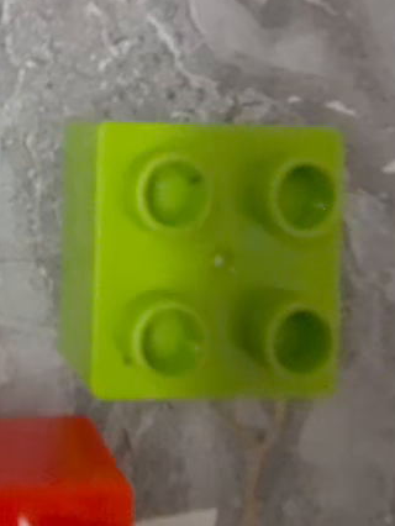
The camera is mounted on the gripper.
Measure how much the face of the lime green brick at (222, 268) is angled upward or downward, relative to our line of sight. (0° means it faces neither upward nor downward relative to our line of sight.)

Down by 11 deg.

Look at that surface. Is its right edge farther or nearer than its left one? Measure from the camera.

Farther.

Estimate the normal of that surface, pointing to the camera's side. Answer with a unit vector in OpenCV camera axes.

x=0.35, y=0.17, z=-0.92

